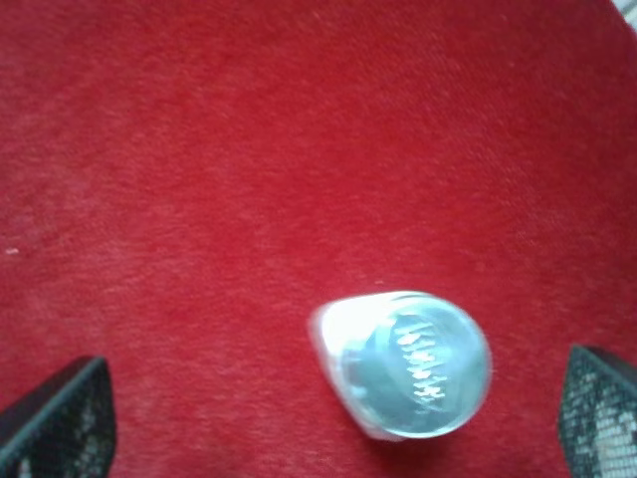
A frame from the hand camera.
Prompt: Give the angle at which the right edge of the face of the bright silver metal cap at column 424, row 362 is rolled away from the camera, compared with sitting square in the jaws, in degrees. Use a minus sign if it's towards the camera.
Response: 2

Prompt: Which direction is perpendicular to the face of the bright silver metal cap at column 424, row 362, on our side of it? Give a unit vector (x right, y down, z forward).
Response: x=0.07, y=-0.27, z=-0.96

